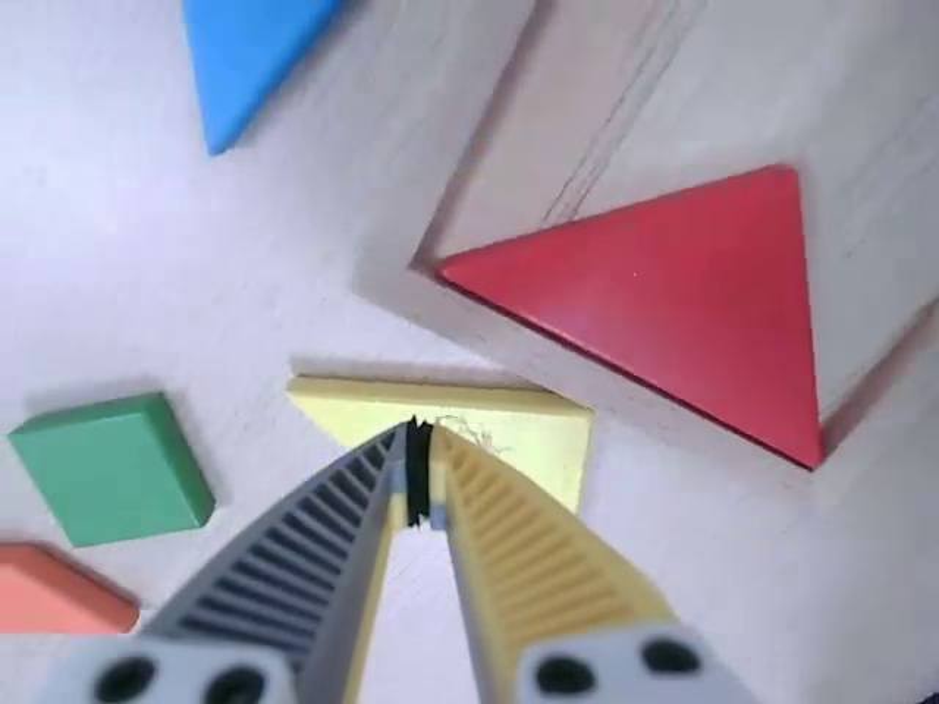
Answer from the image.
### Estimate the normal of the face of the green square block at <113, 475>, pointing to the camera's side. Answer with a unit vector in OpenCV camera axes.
x=-0.02, y=0.43, z=-0.90

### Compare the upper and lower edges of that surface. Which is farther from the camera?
The lower edge.

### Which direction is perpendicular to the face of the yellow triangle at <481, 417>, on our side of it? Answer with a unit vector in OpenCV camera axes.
x=0.01, y=0.48, z=-0.87

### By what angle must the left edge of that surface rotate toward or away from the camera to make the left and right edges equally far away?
Turn it 1° away from the camera.

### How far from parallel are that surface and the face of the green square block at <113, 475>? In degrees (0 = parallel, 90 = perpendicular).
3°.

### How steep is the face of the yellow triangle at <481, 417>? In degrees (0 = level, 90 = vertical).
2°.

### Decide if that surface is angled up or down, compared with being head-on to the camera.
Down.

